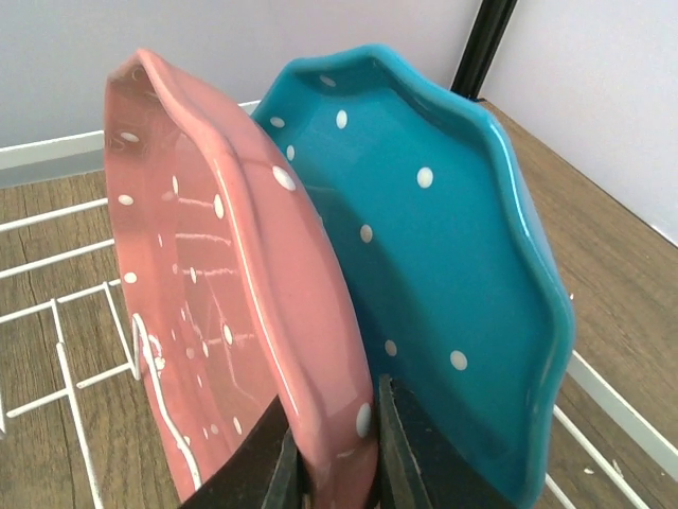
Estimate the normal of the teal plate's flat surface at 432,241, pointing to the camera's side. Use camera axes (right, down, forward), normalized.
x=-0.81, y=0.14, z=-0.57
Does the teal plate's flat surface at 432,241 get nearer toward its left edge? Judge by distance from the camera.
Nope
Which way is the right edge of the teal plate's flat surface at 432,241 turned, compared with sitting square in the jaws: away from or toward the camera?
Toward the camera
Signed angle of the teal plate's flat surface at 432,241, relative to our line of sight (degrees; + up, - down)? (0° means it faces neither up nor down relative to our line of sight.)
-9
